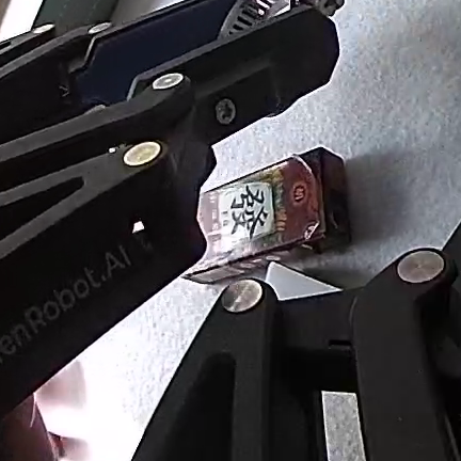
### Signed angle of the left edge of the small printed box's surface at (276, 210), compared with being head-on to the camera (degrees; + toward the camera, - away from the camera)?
-46

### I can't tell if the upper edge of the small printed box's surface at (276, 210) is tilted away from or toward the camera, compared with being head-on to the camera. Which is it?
away

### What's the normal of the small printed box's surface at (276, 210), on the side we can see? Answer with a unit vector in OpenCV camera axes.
[-0.75, -0.20, -0.63]

